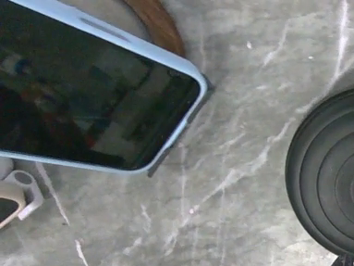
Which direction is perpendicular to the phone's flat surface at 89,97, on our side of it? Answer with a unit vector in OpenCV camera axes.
x=0.32, y=0.65, z=-0.69

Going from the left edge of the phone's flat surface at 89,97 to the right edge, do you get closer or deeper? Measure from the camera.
Deeper

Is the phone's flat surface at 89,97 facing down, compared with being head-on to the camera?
Yes

